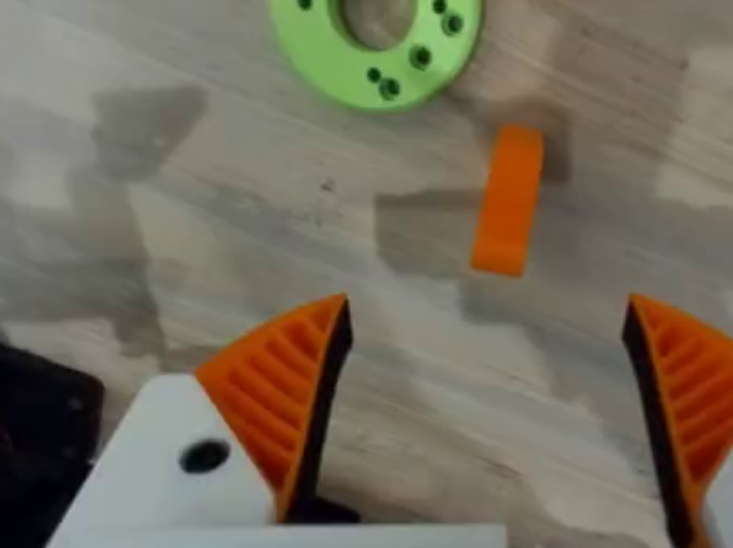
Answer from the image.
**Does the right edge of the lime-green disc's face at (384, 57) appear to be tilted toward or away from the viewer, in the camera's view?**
toward

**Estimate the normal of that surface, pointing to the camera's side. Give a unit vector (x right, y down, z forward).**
[-0.24, 0.35, -0.91]

